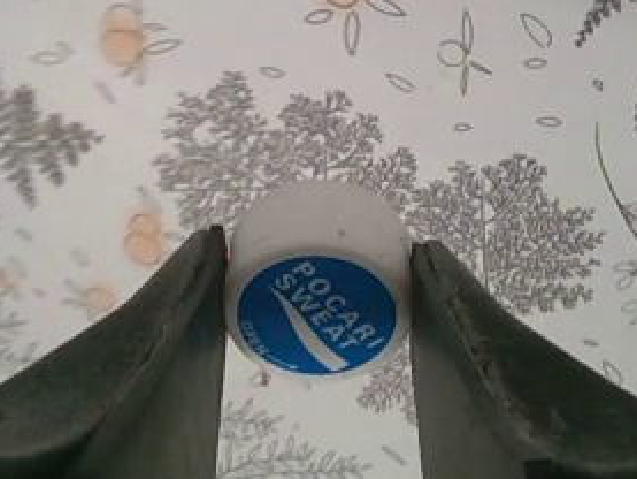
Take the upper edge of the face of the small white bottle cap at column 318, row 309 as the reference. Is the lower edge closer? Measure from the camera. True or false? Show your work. Normal (right, down, forward): [0.01, 0.58, -0.81]
Result: false
